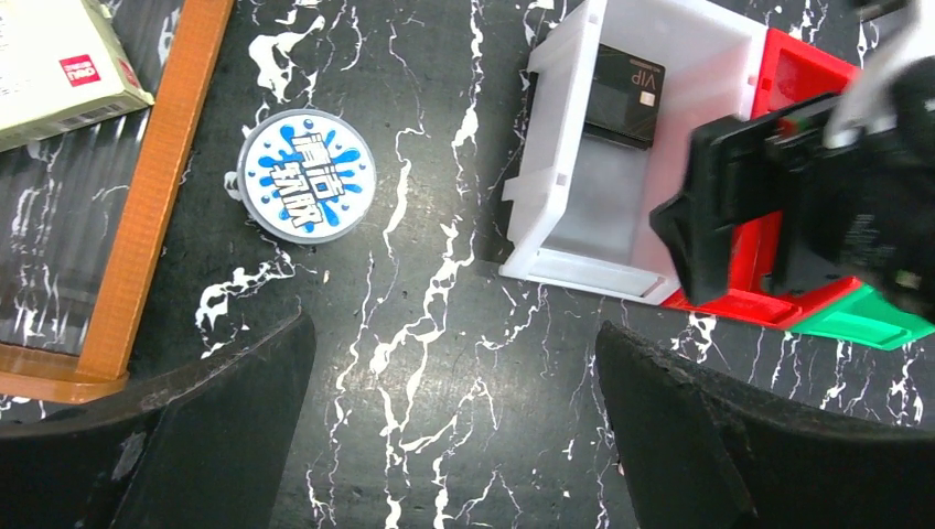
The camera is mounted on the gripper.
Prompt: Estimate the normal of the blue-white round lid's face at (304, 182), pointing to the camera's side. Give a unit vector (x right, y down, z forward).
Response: [0.30, 0.05, -0.95]

